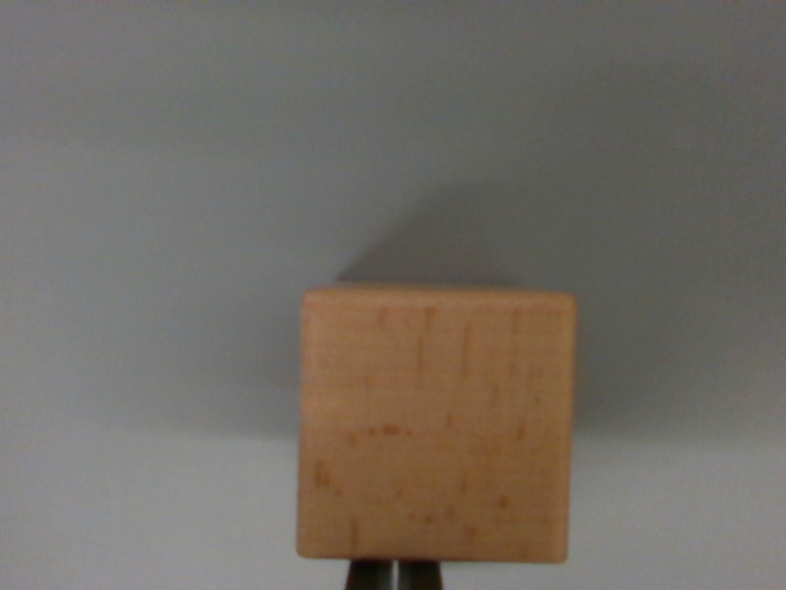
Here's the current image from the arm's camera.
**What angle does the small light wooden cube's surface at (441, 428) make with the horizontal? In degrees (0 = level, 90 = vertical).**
3 degrees

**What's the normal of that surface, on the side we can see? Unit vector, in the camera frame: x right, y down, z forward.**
x=-0.05, y=0.03, z=-1.00

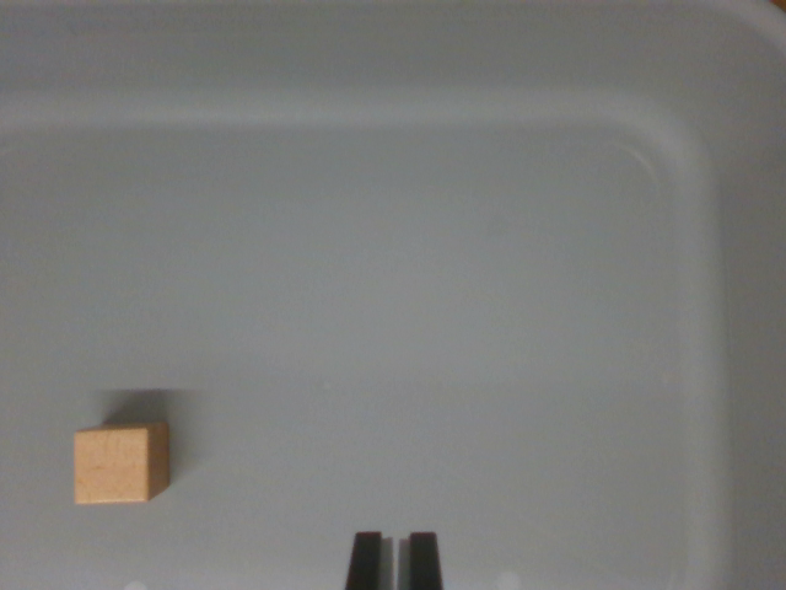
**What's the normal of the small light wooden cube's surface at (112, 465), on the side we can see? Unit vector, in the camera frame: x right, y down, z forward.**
x=0.01, y=-0.08, z=-1.00

